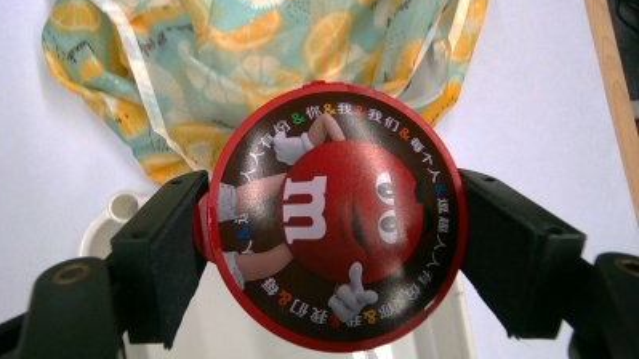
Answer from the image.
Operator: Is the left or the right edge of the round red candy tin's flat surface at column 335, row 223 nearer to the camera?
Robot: The left edge
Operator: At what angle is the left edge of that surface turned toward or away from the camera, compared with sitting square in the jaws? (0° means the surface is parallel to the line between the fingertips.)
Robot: Toward the camera by 4 degrees
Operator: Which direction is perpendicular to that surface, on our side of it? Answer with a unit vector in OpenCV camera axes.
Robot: (0.14, -0.01, -0.99)
